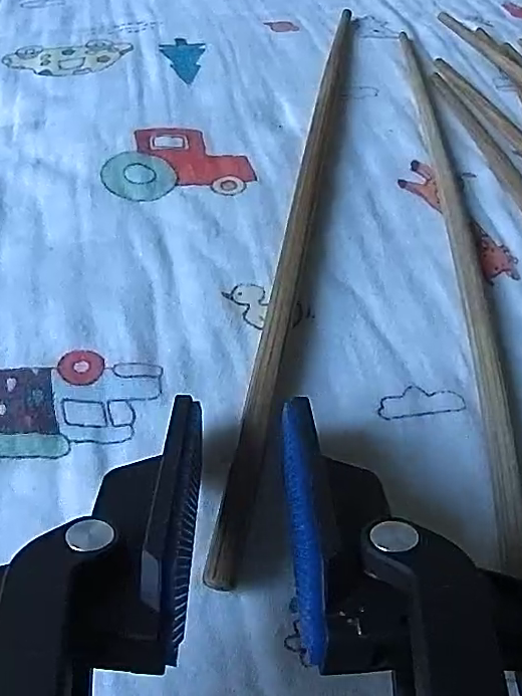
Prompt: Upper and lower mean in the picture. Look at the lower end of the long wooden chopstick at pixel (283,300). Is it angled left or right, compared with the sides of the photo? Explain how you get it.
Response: Ends: lower (213,588); upper (345,10)
Result: left

